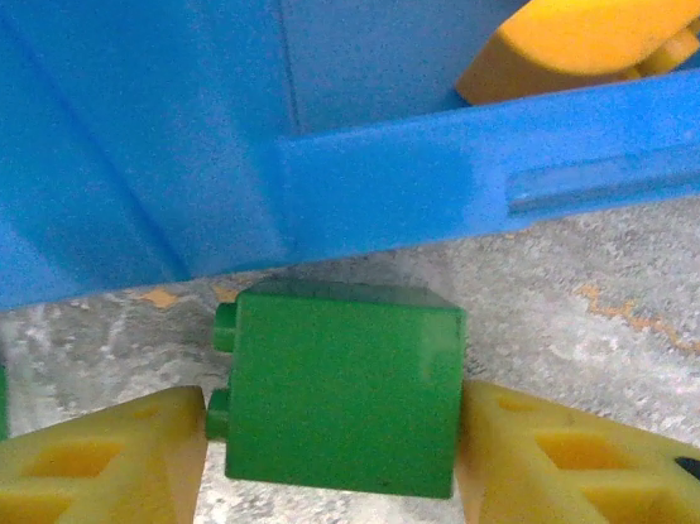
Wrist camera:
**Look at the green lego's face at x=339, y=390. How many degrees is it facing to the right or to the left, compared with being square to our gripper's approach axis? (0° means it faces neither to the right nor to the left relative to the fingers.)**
0°

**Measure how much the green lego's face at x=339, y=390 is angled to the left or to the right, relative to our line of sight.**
To the right by 1°

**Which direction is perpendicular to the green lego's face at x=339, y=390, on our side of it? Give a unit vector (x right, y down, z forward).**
x=0.05, y=0.04, z=-1.00

